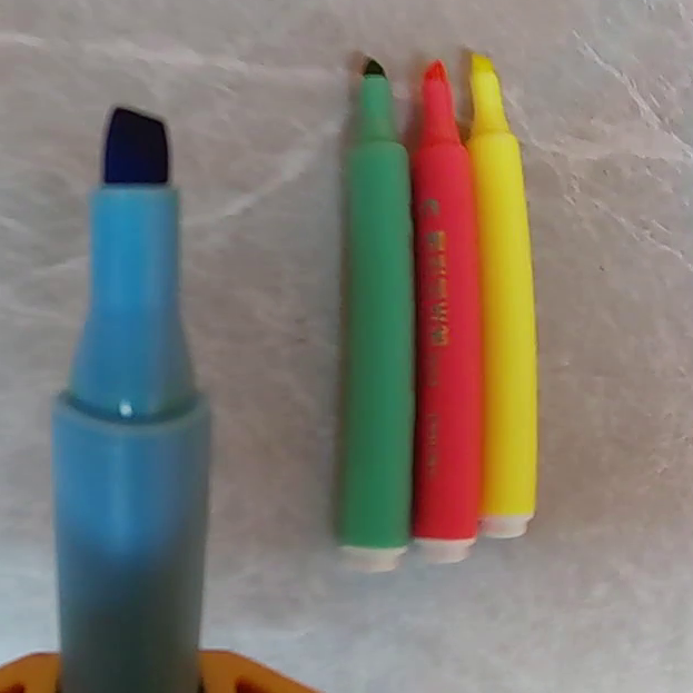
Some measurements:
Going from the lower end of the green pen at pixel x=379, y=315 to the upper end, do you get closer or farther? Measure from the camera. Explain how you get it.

Ends: upper x=367, y=60; lower x=369, y=571
Axis, lower to upper (right, down, forward): [0.01, -0.99, 0.14]
Result: farther

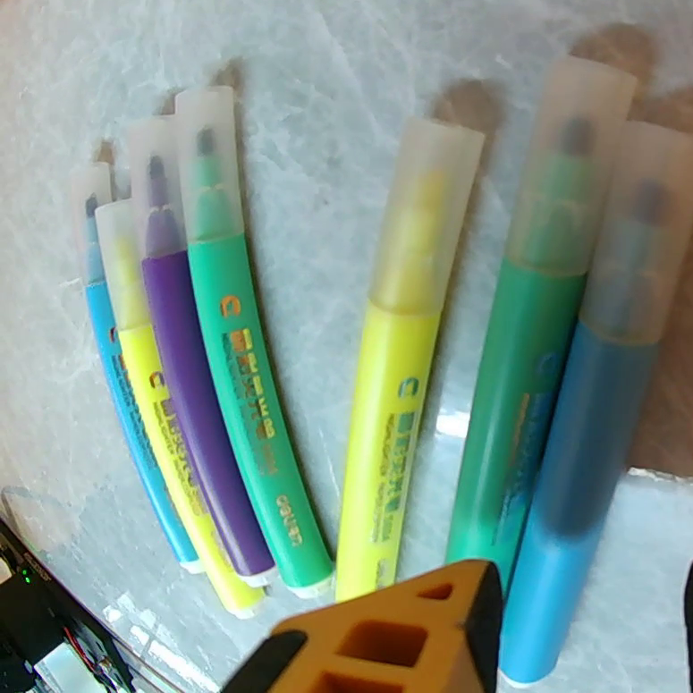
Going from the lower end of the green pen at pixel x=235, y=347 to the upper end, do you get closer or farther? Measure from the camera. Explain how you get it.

Ends: upper x=204, y=87; lower x=314, y=597
Axis, lower to upper (right, down, forward): [-0.19, -0.97, -0.18]
Result: closer

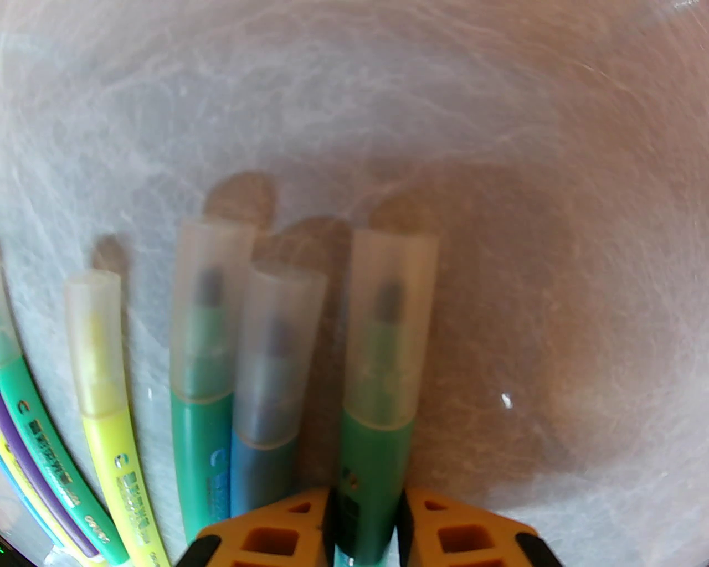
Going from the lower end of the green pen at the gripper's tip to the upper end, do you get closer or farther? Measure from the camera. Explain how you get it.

Ends: upper x=398, y=232; lower x=360, y=566
Axis, lower to upper (right, down, forward): [0.07, -0.98, -0.16]
Result: closer

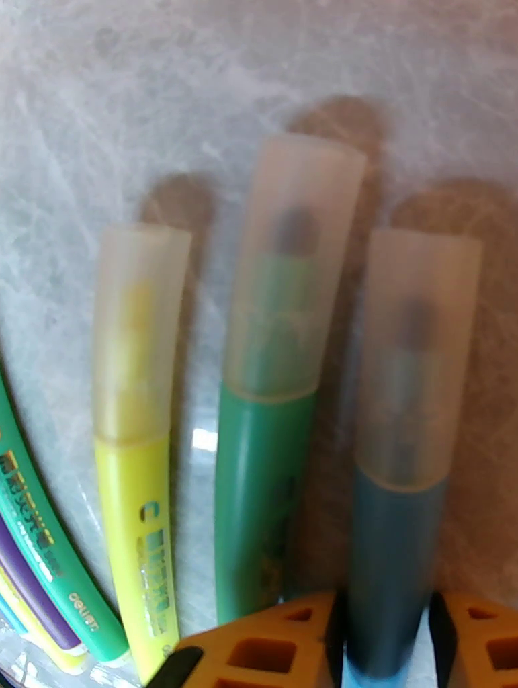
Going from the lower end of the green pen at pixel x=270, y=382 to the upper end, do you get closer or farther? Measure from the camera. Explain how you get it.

Ends: upper x=319, y=138; lower x=247, y=627
Axis, lower to upper (right, down, forward): [0.14, -0.96, -0.23]
Result: closer

